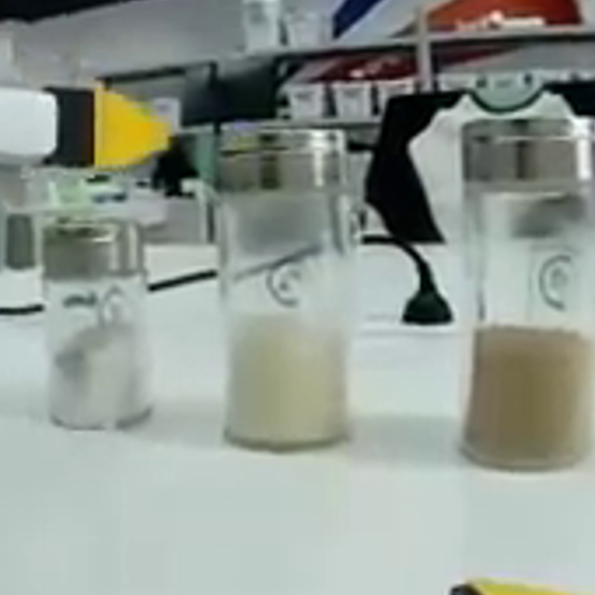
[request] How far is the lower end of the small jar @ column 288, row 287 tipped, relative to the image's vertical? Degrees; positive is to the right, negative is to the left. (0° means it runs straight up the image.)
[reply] 3
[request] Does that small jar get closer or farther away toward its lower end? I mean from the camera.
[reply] Farther away
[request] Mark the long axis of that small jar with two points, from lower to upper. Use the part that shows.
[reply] column 294, row 449 and column 277, row 126
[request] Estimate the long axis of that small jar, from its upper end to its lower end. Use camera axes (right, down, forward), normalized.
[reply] (0.05, 0.99, 0.15)
